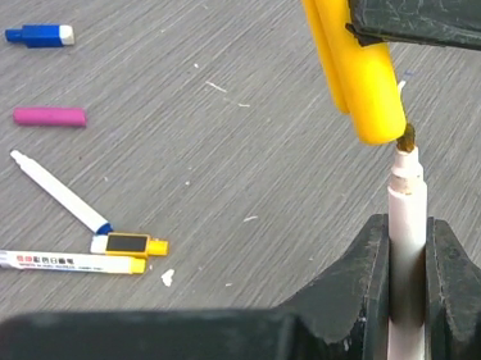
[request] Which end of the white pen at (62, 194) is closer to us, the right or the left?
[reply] the right end
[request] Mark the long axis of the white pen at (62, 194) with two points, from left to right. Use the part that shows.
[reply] (12, 151) and (108, 233)
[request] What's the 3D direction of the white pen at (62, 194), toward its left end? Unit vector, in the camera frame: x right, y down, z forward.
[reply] (-0.72, -0.62, 0.31)
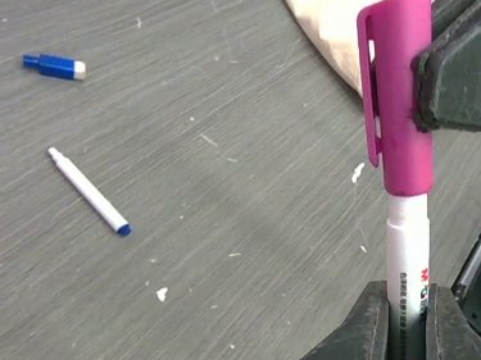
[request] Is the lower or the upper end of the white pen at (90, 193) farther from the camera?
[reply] the upper end
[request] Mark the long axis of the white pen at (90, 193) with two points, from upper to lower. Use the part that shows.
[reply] (49, 148) and (128, 234)
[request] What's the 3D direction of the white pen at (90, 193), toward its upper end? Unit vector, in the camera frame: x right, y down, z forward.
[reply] (-0.63, -0.71, 0.30)
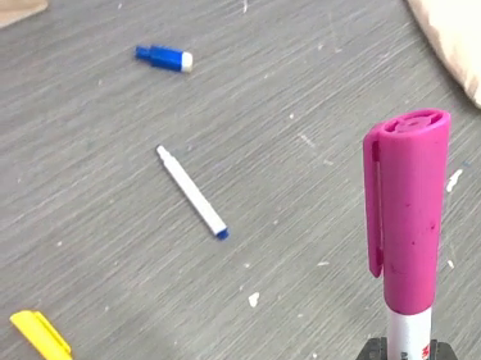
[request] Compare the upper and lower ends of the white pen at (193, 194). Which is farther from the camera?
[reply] the upper end
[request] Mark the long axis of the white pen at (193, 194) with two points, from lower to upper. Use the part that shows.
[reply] (225, 238) and (158, 146)
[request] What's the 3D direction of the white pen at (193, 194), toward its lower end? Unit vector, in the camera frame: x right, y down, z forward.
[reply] (0.54, 0.77, -0.34)
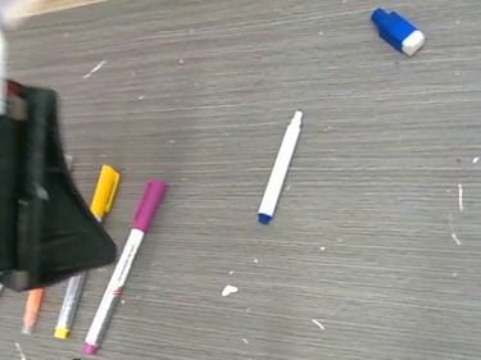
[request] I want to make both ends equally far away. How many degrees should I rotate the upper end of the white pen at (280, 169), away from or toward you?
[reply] turn it 25 deg toward me
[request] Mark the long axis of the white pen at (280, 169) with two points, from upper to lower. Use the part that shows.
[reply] (299, 110) and (261, 223)
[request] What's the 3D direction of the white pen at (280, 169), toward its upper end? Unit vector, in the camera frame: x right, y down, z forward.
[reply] (0.30, -0.88, 0.37)
